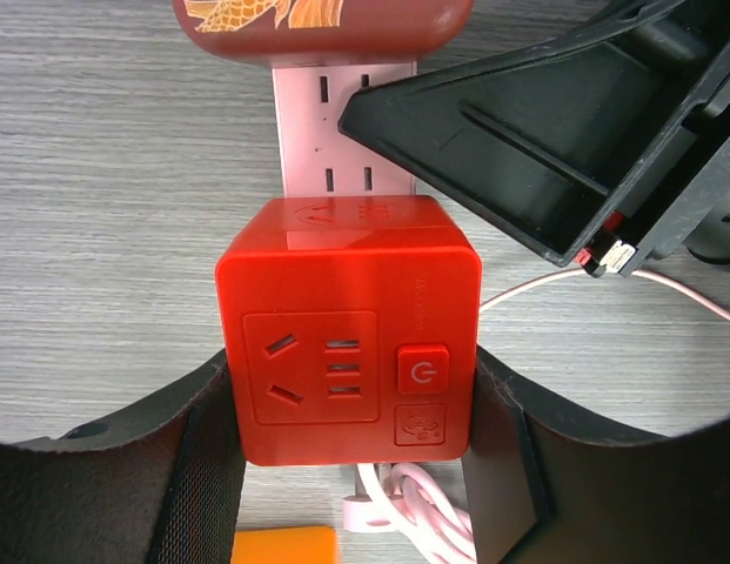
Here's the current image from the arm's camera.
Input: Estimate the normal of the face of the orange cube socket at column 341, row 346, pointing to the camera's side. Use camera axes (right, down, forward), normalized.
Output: (0.02, 0.35, -0.94)
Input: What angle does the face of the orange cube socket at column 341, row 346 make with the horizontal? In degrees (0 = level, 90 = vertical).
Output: 7 degrees
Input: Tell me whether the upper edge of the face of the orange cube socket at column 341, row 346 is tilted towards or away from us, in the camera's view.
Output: towards us
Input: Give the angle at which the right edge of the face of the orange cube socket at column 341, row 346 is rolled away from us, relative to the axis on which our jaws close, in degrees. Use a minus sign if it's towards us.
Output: 1
